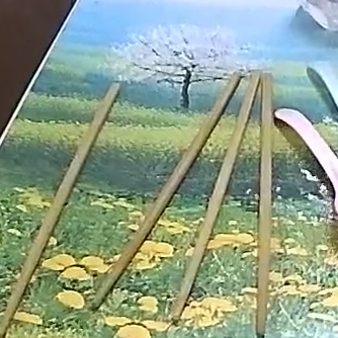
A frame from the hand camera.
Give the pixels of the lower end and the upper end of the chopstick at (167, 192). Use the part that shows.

(92, 308) and (239, 72)

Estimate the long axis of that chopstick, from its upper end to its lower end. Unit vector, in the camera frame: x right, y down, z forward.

(-0.41, 0.65, -0.64)

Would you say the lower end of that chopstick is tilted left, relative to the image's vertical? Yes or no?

yes

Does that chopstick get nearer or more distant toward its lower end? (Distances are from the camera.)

nearer

